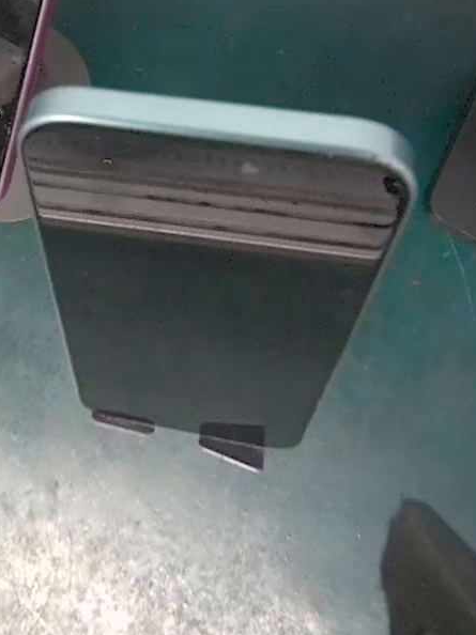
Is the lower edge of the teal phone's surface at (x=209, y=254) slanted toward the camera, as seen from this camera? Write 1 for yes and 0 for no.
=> 0
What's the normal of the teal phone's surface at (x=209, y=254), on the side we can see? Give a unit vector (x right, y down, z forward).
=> (-0.09, 0.89, -0.44)
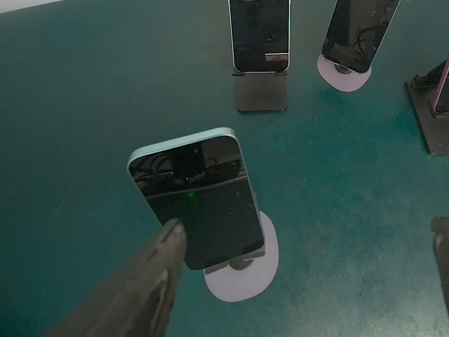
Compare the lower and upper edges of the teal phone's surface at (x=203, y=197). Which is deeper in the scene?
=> lower
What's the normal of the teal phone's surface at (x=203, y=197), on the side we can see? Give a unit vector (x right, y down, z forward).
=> (0.07, 0.75, -0.66)
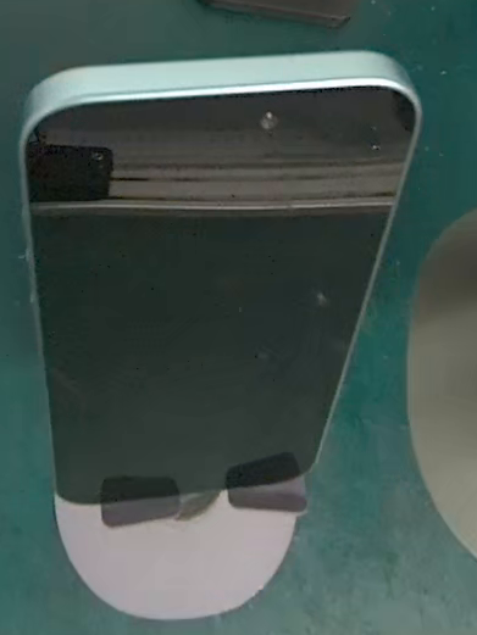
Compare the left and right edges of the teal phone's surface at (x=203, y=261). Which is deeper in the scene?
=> right
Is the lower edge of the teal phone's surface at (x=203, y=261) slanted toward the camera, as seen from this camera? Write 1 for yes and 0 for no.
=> 0
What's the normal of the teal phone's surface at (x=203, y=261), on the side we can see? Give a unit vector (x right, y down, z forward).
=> (0.17, 0.85, -0.50)
